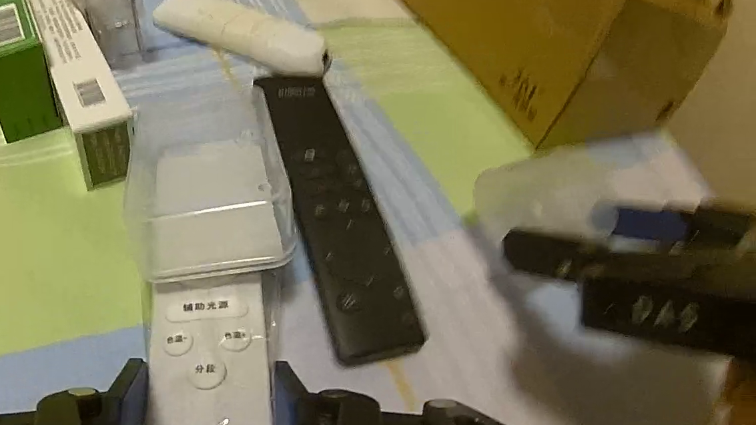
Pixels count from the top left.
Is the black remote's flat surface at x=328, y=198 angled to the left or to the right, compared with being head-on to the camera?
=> right
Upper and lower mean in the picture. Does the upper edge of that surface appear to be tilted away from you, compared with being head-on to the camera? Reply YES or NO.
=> YES
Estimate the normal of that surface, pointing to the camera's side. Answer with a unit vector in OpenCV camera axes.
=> [0.32, -0.58, -0.75]
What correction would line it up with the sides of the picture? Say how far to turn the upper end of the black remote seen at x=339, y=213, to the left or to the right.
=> turn it 19° right
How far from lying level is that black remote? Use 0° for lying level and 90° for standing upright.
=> 1°
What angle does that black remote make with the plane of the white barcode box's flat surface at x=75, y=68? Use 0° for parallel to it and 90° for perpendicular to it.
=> 1°
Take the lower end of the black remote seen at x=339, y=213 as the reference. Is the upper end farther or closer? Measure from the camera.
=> farther
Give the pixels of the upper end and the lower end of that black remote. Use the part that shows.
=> x=285, y=68 and x=384, y=360
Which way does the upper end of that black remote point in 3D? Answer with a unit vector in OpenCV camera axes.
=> [-0.31, -0.82, 0.49]
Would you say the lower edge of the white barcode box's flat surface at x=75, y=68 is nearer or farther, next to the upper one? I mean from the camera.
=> nearer
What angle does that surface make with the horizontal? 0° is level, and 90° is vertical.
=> 1°
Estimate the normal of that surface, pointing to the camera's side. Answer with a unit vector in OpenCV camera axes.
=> [0.33, -0.58, -0.75]
